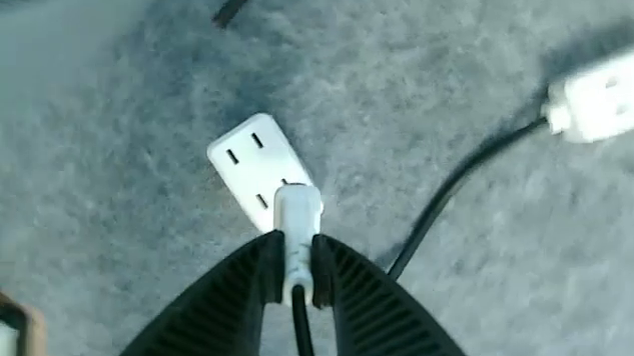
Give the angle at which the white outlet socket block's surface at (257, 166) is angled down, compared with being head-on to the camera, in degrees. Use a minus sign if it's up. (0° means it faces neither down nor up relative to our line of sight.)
2
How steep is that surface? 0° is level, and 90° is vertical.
1 deg.
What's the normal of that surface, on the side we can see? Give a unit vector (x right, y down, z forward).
[-0.03, 0.06, -1.00]
